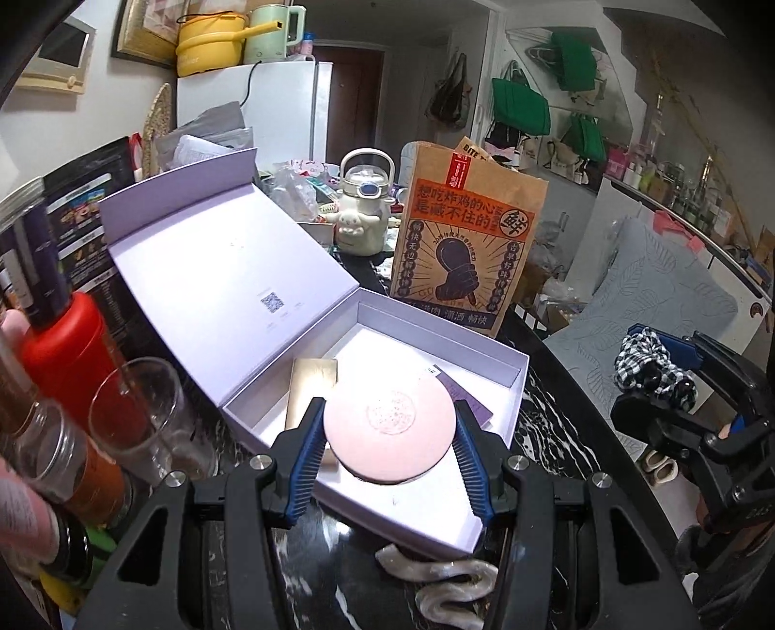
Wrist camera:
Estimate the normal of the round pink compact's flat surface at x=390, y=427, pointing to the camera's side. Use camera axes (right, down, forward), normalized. [0.00, -0.64, -0.77]
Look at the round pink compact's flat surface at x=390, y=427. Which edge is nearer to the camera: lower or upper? the lower edge
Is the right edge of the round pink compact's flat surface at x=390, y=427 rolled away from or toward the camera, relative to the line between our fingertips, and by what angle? toward the camera by 1°
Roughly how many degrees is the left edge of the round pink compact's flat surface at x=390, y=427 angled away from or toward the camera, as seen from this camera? toward the camera by 1°
